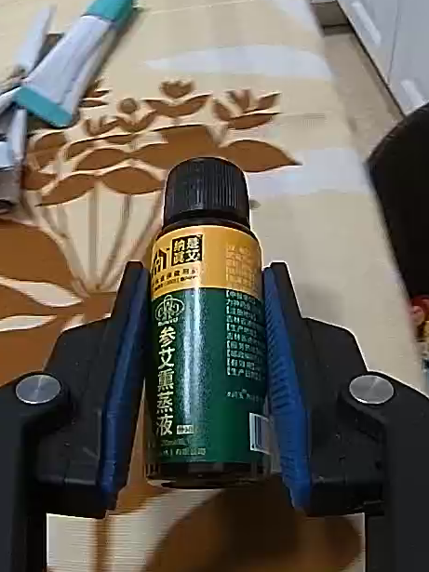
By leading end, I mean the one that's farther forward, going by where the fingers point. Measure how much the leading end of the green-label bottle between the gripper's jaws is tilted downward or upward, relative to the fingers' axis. up by 34 degrees
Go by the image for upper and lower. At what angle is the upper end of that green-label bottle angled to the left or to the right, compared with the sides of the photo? left by 1 degree
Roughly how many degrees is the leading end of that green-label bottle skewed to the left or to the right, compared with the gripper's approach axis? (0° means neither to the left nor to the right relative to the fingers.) left by 1 degree
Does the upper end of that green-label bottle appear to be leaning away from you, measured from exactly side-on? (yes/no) yes
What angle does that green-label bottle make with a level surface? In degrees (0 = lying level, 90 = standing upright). 5 degrees
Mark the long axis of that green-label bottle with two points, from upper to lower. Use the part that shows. 202,158 and 206,487
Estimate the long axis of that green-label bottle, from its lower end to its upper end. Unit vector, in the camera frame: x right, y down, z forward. x=-0.02, y=-0.90, z=0.44
